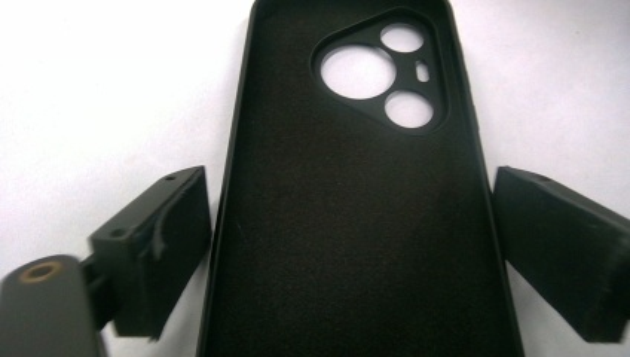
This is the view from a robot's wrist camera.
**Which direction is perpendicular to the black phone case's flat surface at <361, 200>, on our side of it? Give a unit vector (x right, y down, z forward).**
[0.00, -0.43, -0.90]

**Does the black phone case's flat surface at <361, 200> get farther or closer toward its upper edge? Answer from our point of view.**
farther

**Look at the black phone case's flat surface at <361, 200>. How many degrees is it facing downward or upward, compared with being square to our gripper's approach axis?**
upward by 43°

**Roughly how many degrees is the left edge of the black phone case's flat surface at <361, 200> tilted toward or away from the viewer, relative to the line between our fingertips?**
0°

